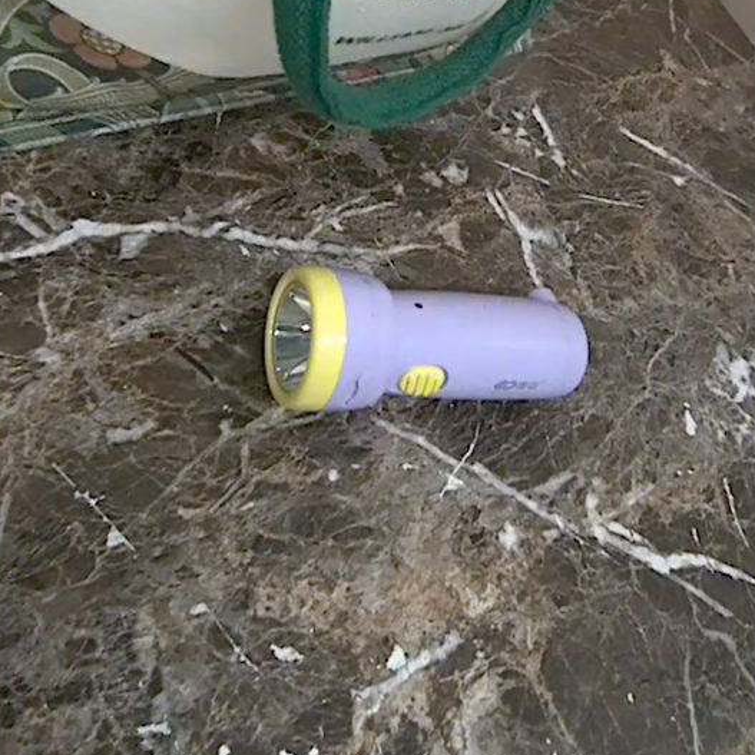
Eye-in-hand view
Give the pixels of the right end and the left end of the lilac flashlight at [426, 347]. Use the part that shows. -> [587, 353] and [264, 342]
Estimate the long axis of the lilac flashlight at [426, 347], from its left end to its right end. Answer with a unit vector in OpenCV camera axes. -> x=0.86, y=0.02, z=0.51
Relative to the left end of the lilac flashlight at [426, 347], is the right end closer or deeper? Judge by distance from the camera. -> deeper
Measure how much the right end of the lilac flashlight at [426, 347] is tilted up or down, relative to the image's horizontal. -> 2 degrees down
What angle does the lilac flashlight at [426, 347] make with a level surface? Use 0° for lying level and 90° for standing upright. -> 5 degrees
